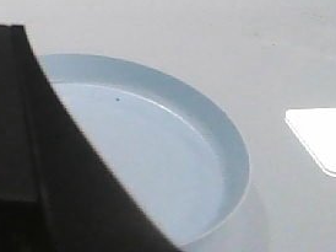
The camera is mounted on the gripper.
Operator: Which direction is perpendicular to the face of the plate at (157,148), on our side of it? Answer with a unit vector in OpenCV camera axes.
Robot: [0.11, -0.81, -0.58]
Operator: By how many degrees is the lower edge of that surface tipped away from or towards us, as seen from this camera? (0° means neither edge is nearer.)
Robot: Towards us by 53°
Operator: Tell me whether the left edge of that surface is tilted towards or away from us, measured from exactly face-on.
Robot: Towards us
